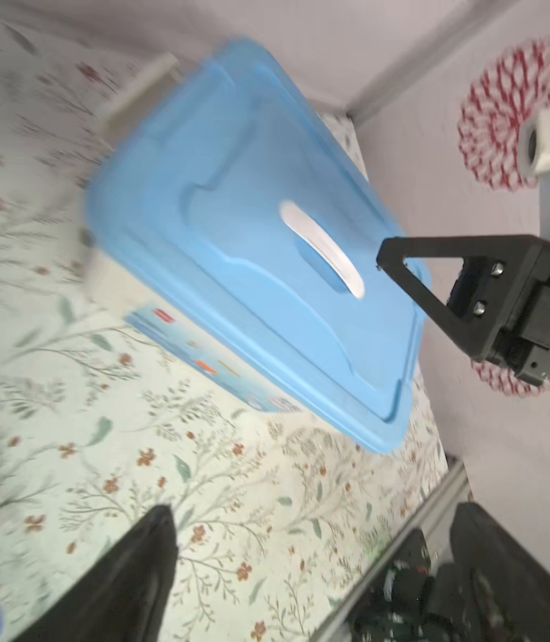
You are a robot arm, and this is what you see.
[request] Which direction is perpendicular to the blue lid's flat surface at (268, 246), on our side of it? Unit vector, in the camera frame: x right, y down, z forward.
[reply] [0.60, -0.21, -0.78]
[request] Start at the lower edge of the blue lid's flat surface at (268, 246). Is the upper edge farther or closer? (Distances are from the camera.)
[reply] farther
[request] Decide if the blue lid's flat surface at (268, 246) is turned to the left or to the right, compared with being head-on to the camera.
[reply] right
